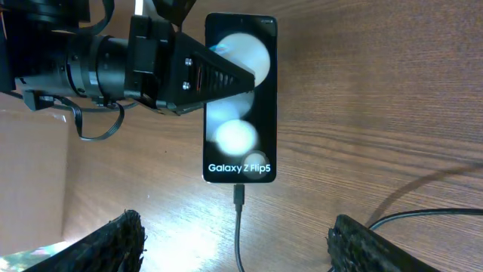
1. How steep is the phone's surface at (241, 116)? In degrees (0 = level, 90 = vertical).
41°
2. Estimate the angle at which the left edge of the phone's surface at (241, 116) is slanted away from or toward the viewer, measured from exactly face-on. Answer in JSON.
{"direction": "toward", "degrees": 4}
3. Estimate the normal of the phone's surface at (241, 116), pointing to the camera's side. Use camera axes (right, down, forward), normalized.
(0.07, -0.04, -1.00)
